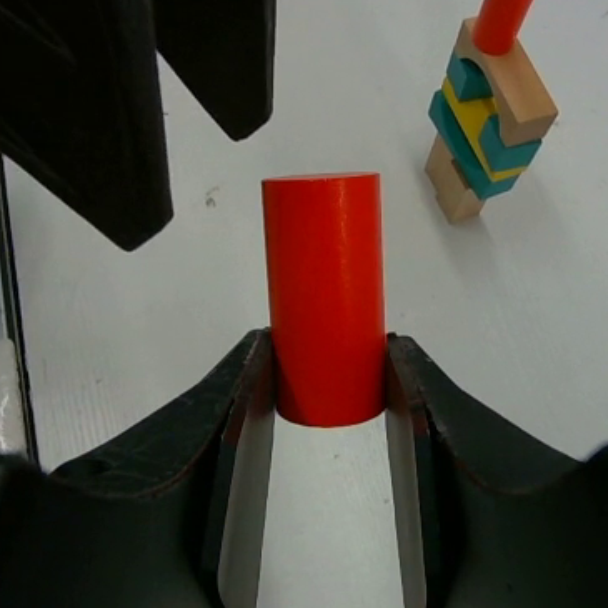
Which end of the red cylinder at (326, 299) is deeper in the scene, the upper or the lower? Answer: the lower end
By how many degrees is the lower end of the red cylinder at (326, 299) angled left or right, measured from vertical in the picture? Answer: right by 3°
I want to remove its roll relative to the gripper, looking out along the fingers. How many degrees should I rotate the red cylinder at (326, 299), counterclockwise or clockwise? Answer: turn it clockwise by 3°
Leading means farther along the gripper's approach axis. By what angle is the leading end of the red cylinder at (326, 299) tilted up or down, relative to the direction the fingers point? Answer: up by 48°
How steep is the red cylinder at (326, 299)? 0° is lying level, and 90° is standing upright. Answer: 31°
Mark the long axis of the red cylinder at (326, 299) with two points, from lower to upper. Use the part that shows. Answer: (332, 424) and (320, 176)
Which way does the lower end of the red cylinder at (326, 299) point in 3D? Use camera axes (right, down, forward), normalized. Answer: (0.05, 0.98, 0.19)
